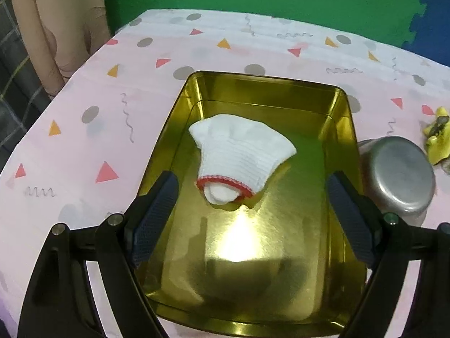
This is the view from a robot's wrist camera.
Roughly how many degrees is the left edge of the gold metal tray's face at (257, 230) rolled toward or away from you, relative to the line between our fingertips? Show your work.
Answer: Normal (right, down, forward): x=-0.06, y=-0.43, z=-0.90
Line between the fingertips: x=0.99, y=0.02, z=-0.11
Result: toward by 2 degrees
